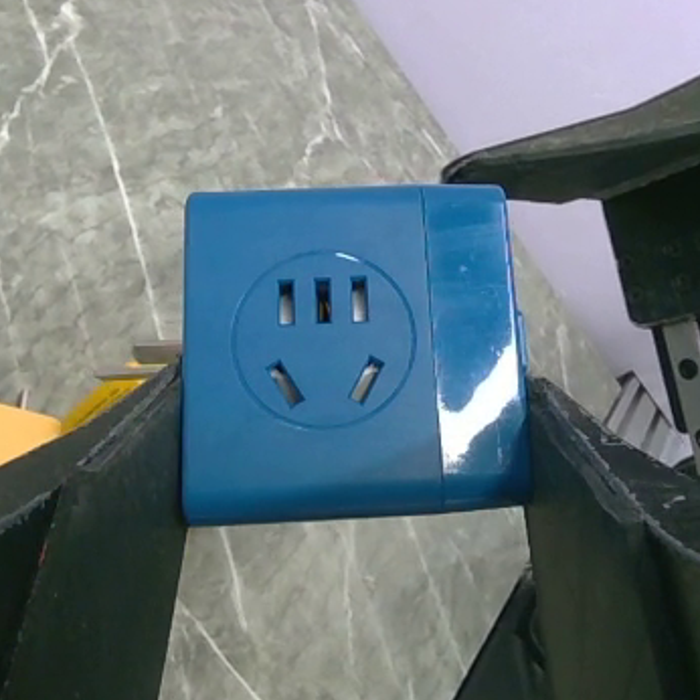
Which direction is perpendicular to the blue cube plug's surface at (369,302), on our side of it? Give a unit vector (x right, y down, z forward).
(-0.01, -0.21, -0.98)

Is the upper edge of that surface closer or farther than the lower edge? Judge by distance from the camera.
farther

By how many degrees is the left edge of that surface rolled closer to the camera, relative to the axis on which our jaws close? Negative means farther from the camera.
3

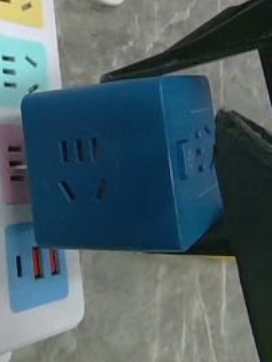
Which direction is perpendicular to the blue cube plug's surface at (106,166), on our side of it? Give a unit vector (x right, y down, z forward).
(-0.42, 0.17, -0.89)

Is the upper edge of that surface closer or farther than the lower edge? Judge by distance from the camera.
closer

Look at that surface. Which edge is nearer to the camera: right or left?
right

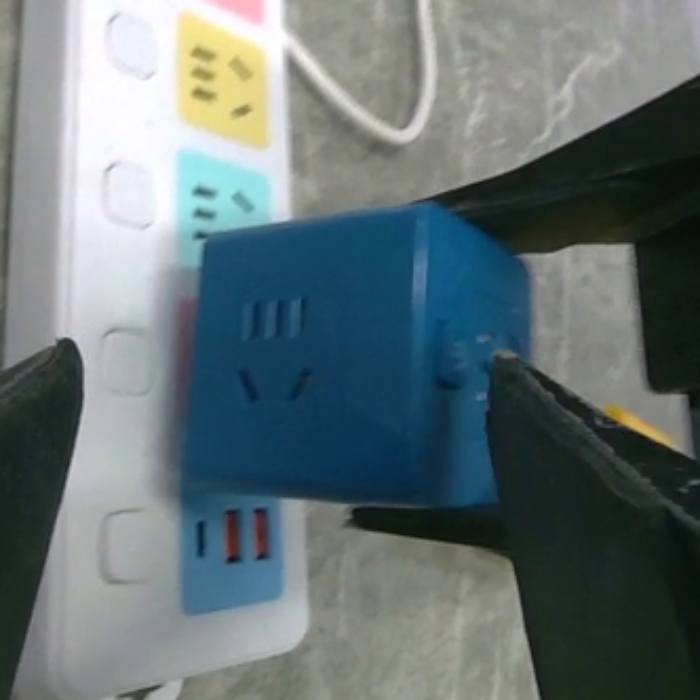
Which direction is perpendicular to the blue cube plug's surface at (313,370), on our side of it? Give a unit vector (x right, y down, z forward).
(-0.53, -0.15, -0.83)

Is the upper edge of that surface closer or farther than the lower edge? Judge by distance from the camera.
farther

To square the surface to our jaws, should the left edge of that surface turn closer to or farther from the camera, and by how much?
turn it closer to the camera by 34 deg

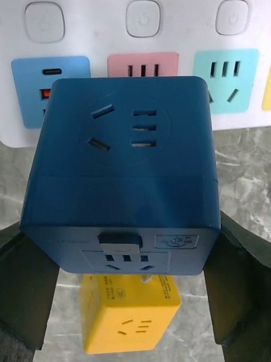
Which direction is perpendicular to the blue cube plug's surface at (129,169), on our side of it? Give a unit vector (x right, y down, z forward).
(-0.07, -0.45, -0.89)

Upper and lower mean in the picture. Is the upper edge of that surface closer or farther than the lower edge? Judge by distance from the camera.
farther

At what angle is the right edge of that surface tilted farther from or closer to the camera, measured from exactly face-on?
closer by 6 deg

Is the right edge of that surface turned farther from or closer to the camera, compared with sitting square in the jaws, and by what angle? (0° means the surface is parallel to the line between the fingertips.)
closer by 2 deg

